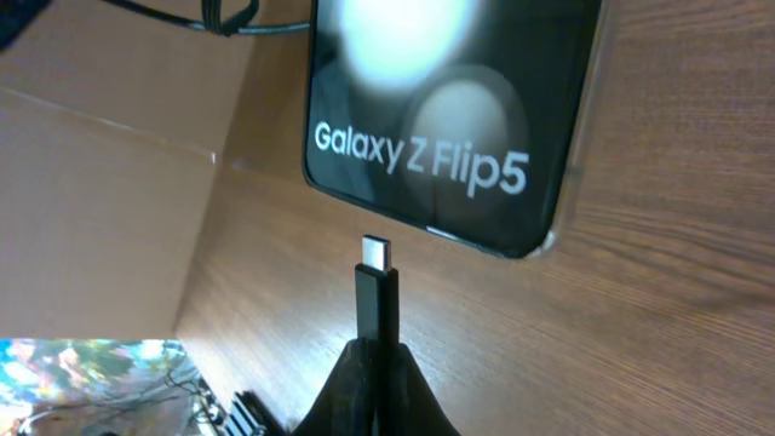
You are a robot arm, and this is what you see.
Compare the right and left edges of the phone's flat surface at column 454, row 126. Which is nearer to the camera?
Right.

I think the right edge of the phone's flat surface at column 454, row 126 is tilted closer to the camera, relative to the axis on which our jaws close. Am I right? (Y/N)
Y

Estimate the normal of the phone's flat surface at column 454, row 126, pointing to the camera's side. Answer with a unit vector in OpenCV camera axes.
(-0.63, 0.07, -0.78)

